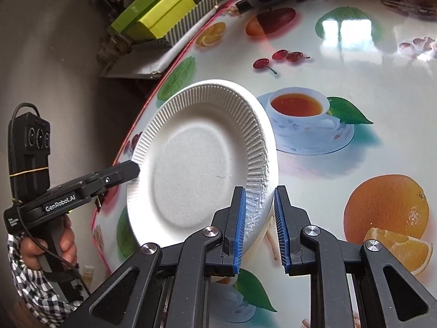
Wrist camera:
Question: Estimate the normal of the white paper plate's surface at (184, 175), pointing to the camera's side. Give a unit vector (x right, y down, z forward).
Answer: [-0.60, -0.23, -0.77]

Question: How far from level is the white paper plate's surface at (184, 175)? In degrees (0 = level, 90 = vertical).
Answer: 7°

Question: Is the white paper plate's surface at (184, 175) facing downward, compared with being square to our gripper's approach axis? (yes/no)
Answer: No

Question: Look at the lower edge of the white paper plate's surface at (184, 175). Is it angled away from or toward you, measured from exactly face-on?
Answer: Toward

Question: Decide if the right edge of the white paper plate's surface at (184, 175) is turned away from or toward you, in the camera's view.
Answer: Toward

